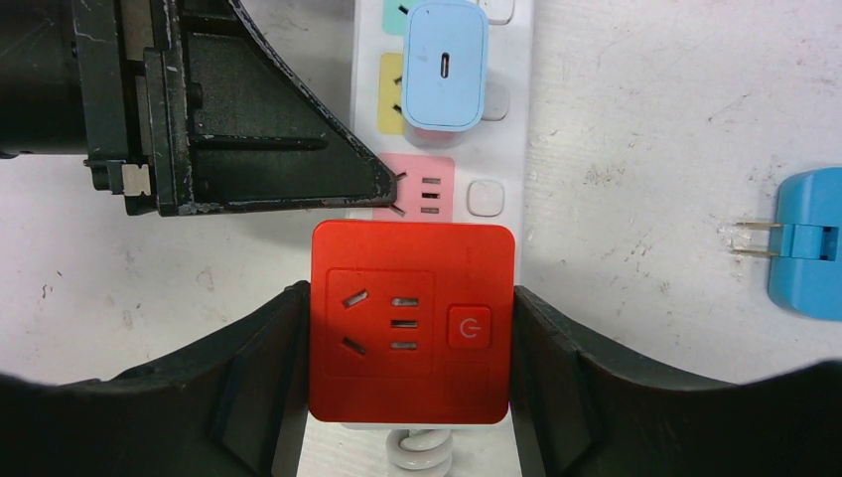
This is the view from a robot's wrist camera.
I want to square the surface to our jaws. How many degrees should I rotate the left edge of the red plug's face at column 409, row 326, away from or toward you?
0°
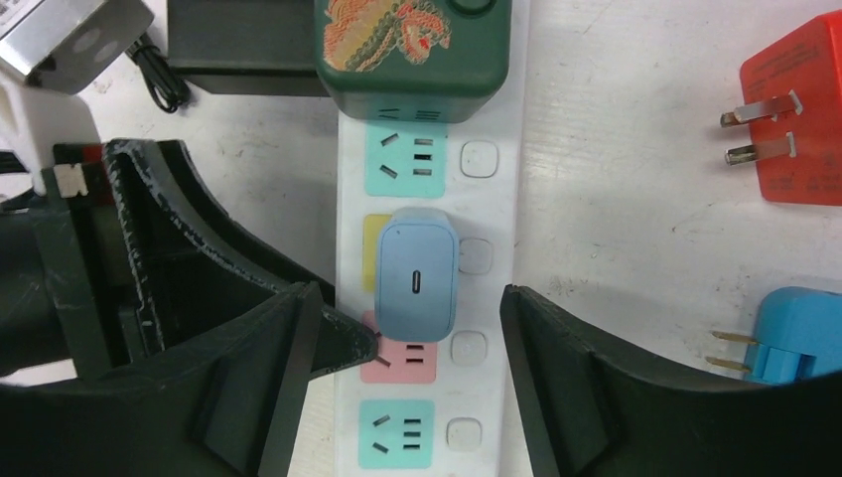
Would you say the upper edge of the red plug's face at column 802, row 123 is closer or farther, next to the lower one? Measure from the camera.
Closer
